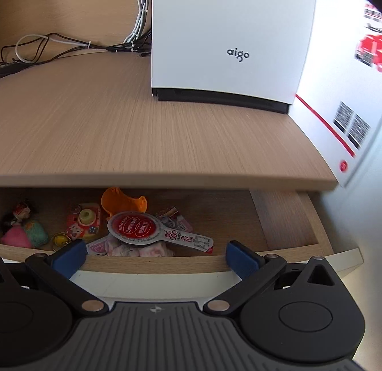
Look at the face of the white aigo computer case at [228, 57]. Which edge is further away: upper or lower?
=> lower
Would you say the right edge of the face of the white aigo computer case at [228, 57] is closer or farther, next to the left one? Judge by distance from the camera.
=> farther
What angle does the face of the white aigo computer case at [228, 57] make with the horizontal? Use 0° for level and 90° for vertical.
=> 89 degrees
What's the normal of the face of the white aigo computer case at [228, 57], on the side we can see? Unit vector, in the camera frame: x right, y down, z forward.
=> [0.11, 0.72, -0.69]
